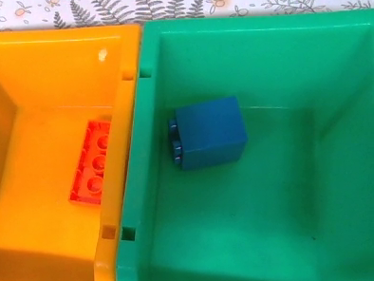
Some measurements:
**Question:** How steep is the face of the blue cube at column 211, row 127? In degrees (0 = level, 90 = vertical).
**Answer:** 2 degrees.

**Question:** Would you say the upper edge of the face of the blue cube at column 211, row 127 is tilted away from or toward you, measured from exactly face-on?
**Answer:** Away from me.

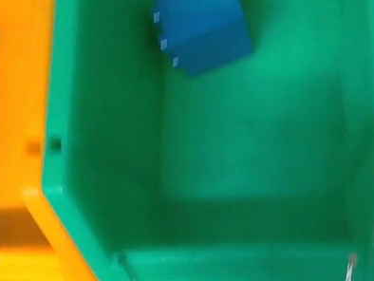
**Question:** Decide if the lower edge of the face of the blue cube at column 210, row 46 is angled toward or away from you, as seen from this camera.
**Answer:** Away from me.

